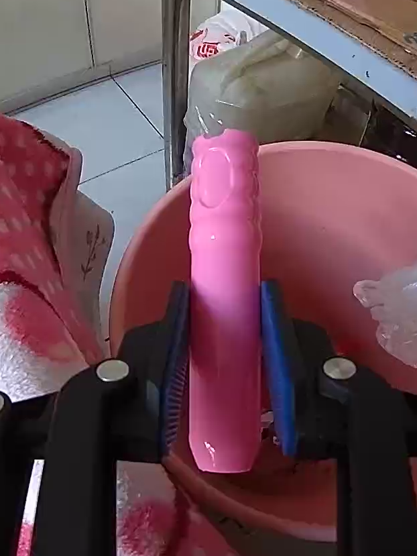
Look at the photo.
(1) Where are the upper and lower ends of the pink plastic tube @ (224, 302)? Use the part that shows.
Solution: (223, 129) and (225, 472)
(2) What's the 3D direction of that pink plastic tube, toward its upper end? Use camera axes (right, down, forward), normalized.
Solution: (0.01, -0.98, 0.20)
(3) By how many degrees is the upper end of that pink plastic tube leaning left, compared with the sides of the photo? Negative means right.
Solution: 0
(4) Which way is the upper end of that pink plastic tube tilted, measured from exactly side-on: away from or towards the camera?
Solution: away
